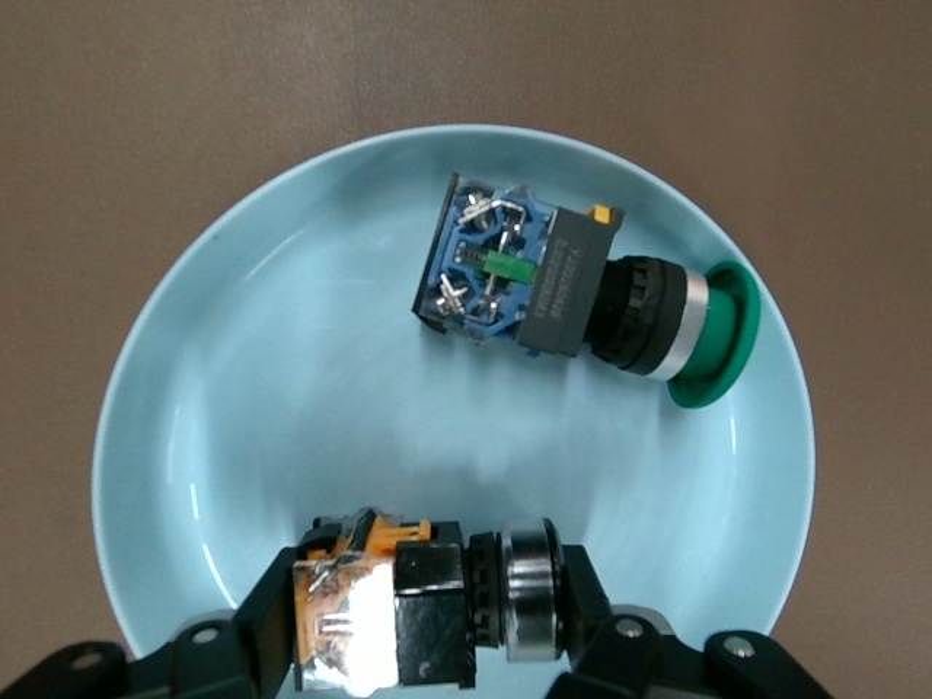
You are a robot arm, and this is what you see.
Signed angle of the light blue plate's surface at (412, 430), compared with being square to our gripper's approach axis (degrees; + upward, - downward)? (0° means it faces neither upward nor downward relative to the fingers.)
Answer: -2
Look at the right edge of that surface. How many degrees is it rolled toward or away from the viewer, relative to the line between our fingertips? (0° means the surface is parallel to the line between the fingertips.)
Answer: 7 degrees away
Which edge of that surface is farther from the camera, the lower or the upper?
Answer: lower
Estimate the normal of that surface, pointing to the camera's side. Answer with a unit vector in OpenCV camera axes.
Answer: [0.11, 0.10, -0.99]
